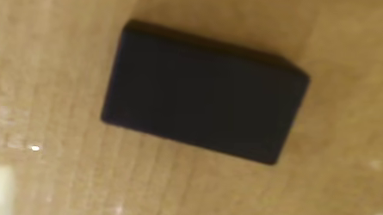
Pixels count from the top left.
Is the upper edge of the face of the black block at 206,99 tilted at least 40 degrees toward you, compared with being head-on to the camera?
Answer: no
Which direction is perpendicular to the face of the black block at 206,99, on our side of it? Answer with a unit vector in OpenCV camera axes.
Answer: x=0.04, y=0.36, z=-0.93
